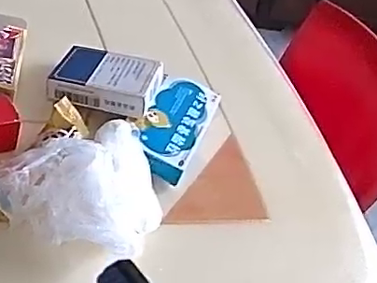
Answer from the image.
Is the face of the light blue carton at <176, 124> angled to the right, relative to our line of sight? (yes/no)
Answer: Yes.
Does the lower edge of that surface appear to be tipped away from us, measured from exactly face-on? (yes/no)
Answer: No.
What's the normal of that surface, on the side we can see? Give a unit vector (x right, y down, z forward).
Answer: [0.31, -0.70, -0.64]
